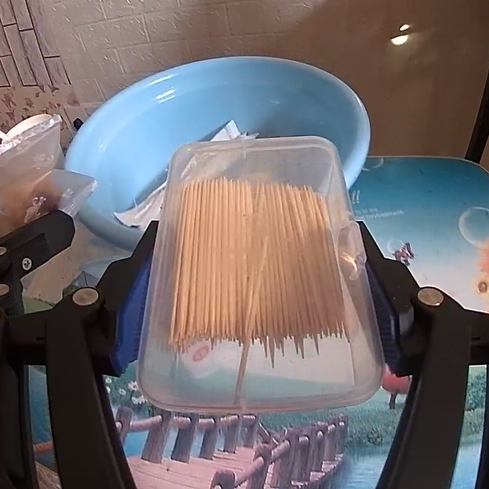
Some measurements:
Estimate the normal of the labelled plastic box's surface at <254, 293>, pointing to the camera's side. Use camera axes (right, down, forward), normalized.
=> x=-0.10, y=-0.49, z=-0.86
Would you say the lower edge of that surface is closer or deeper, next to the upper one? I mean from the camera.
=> closer
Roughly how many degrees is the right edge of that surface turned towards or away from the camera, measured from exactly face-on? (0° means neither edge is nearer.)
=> towards by 5°
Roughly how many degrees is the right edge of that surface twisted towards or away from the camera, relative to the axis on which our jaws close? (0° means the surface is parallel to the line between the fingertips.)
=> towards by 5°
